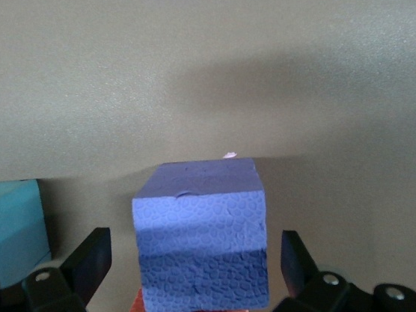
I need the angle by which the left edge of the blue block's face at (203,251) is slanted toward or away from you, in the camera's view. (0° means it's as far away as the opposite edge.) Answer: 3° away
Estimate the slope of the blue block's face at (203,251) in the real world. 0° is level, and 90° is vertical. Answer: 2°
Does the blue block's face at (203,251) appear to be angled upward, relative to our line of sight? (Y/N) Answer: N
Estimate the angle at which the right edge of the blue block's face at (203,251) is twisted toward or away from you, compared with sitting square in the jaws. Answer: 1° toward
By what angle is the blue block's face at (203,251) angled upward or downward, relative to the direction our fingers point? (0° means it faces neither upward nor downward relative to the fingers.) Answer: 2° down
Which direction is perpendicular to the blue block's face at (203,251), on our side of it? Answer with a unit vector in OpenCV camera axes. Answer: [-0.04, 0.19, -0.98]
